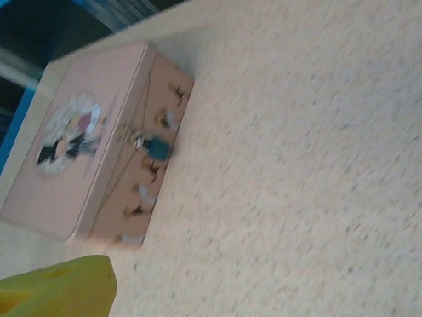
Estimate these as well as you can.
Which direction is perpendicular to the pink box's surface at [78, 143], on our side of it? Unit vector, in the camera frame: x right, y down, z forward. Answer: (-0.62, -0.34, -0.70)
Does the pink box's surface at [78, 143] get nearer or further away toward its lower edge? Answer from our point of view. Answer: nearer
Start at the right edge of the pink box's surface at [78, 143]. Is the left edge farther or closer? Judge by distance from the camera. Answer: farther
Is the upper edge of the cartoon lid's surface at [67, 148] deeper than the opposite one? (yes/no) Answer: yes
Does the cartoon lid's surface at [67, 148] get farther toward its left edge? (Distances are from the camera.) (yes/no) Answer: yes
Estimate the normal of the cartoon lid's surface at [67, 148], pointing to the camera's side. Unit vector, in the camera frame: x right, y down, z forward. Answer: (-0.63, -0.34, -0.70)
